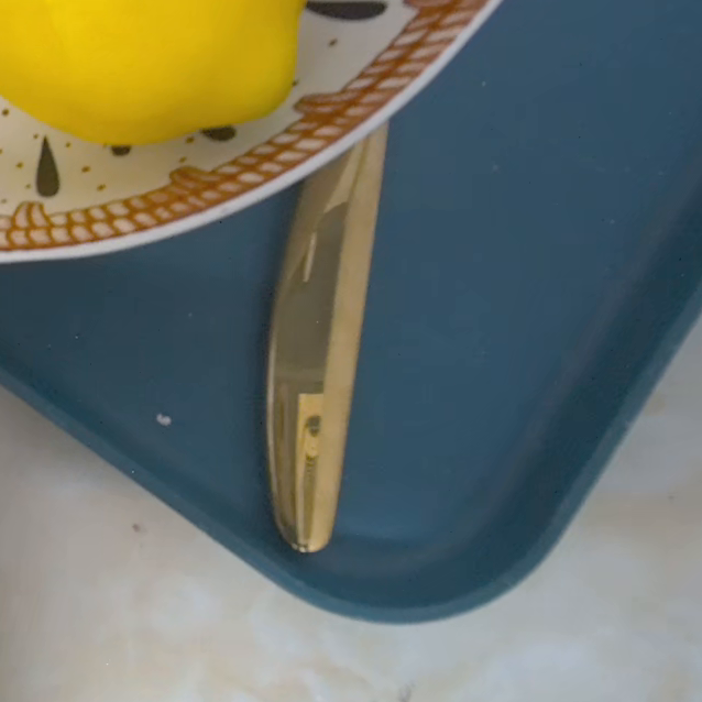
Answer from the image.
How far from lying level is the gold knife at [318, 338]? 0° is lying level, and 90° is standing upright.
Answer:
1°
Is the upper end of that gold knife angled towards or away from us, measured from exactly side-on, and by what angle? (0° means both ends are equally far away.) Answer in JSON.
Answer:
{"direction": "away", "degrees": 6}
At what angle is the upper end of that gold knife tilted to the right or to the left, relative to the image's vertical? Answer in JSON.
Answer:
{"direction": "right", "degrees": 8}
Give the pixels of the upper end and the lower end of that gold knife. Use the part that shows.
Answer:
[348, 125] and [287, 549]
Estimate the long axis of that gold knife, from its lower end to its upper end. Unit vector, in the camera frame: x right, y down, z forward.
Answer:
(0.15, -0.99, 0.08)
